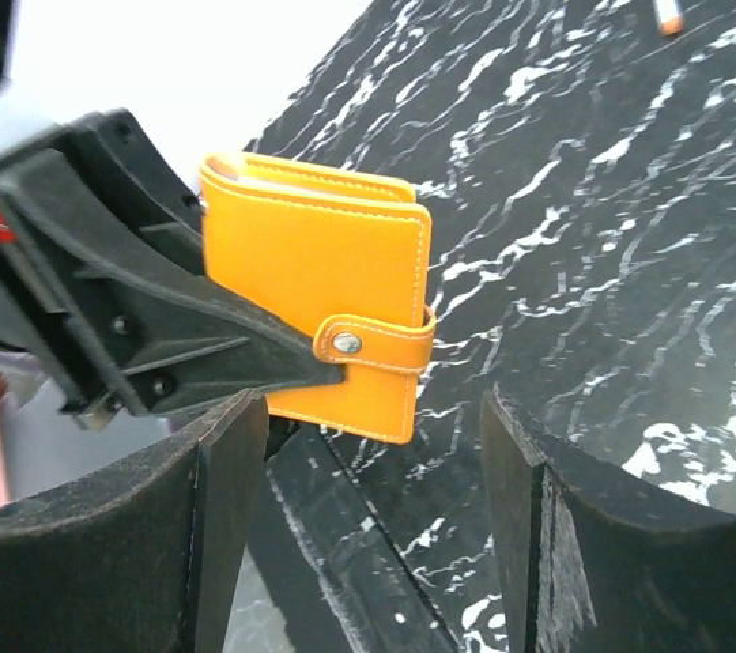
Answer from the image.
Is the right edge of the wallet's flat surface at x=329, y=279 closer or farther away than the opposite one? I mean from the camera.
Closer.
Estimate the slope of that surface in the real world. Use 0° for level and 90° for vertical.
55°.
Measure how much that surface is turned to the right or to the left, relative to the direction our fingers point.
16° left.
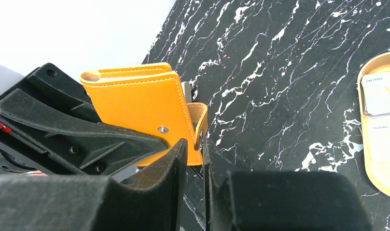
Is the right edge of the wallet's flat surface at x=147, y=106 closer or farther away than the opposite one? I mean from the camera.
Closer.
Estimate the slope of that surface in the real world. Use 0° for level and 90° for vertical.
59°.
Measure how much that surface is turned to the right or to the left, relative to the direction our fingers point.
6° left.
